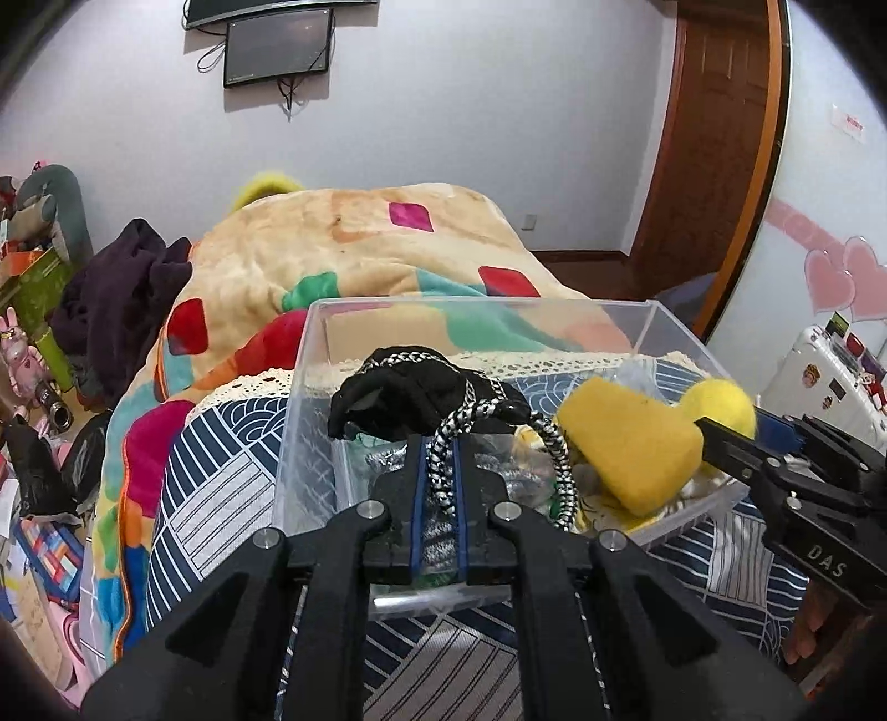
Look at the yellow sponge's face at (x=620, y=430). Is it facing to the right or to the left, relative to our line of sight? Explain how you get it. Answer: Normal (right, down, forward): (-0.66, -0.58, -0.48)
Result: left
